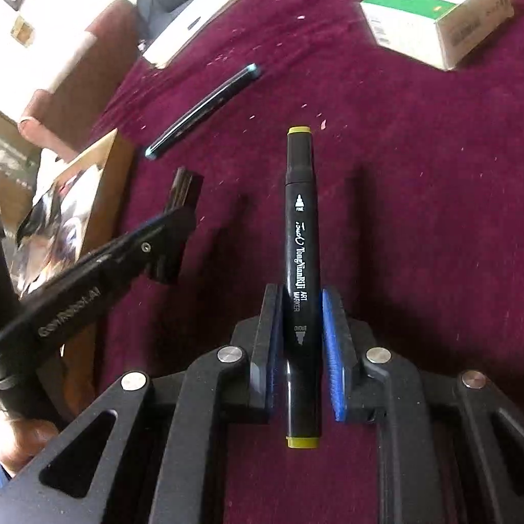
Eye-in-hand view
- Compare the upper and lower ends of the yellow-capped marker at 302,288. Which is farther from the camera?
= the upper end
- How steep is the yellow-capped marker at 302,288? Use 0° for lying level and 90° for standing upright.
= 2°
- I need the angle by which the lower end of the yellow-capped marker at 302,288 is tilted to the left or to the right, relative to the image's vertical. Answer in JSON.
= {"direction": "right", "degrees": 1}
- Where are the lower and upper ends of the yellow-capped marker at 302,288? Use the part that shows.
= 305,449 and 299,126
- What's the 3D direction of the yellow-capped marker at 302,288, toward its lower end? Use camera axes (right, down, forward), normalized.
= (-0.03, 0.96, -0.29)
